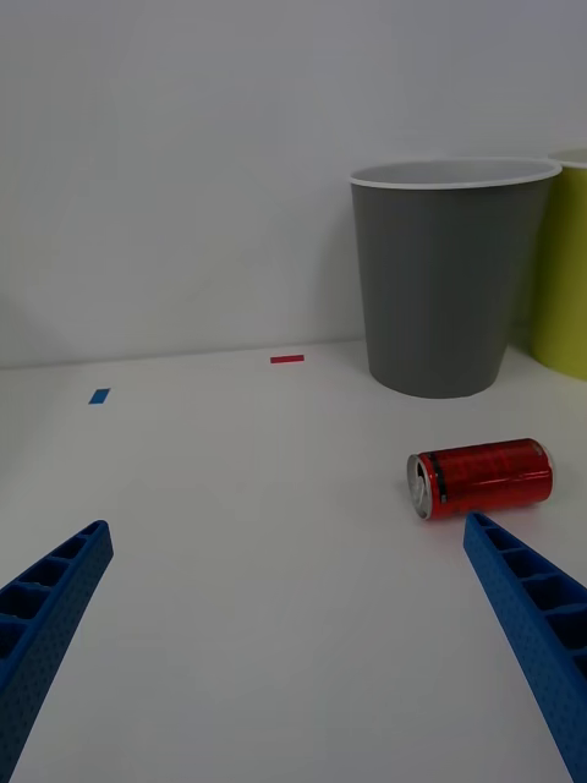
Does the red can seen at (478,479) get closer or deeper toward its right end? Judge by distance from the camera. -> deeper
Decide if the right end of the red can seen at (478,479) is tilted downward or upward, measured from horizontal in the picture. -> up
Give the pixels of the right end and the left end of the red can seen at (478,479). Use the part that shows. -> (552,466) and (410,491)
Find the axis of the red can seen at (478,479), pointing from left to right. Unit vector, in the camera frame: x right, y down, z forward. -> x=0.98, y=-0.15, z=0.09
